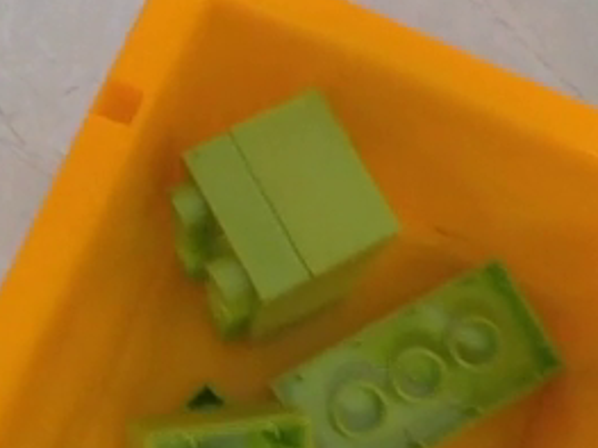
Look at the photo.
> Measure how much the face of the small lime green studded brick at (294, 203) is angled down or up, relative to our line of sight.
Up by 15 degrees.
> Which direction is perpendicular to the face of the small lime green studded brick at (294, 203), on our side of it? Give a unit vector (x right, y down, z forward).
x=0.11, y=-0.24, z=-0.96
